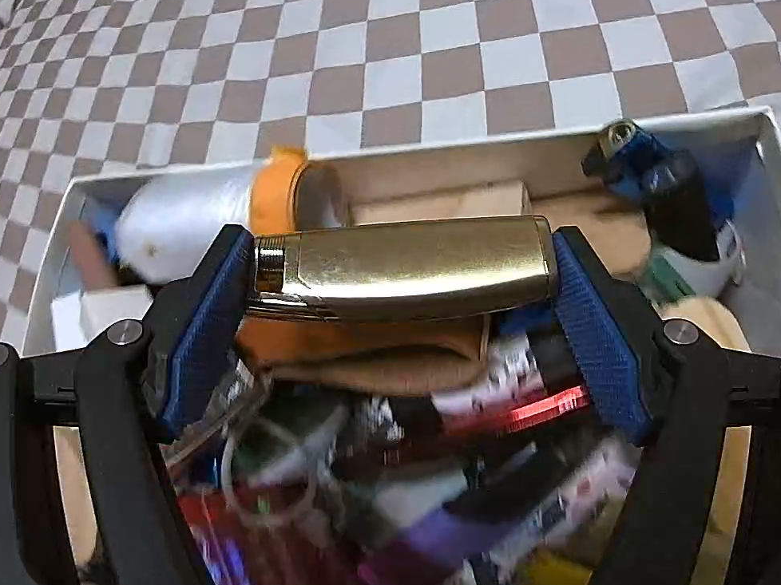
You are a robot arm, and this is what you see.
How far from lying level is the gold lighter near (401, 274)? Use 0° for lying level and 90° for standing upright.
15 degrees

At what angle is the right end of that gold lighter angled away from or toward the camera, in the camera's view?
0 degrees

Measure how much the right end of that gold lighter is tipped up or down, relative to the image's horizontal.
4 degrees up

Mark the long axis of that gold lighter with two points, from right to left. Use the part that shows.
(555, 256) and (246, 279)

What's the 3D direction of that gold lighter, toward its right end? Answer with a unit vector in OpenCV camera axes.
(1.00, -0.07, -0.03)

